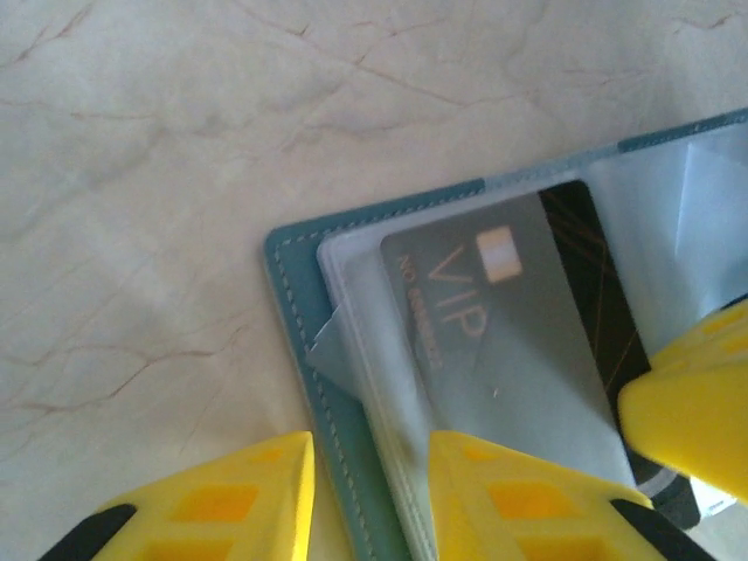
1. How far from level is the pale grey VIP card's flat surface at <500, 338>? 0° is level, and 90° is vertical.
6°.
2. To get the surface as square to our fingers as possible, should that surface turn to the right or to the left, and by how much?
Turn it to the left by 16°.
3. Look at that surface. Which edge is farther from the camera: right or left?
The right edge.
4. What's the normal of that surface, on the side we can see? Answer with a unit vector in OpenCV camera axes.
(0.25, -0.13, -0.96)
